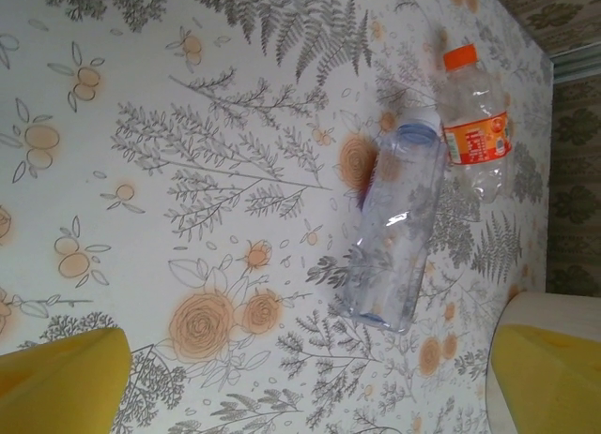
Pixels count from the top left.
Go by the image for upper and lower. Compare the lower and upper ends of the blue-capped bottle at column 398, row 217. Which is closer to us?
Lower.
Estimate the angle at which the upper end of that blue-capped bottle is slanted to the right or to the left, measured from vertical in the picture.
13° right.
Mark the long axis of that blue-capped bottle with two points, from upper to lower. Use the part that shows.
column 423, row 107 and column 374, row 325
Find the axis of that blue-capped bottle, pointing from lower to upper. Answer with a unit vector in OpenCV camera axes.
(0.29, -0.92, 0.27)
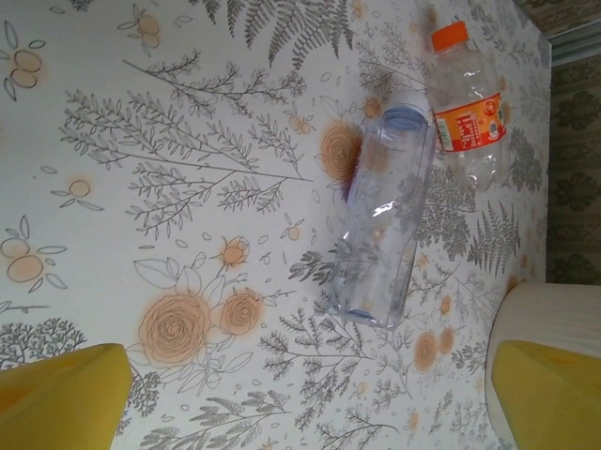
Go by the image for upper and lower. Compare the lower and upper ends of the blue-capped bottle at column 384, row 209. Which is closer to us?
Lower.
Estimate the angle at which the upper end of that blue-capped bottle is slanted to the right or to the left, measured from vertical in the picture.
12° right.
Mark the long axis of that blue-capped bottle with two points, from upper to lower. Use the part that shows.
column 410, row 90 and column 359, row 322
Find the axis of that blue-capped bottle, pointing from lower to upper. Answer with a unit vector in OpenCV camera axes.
(0.25, -0.95, 0.19)
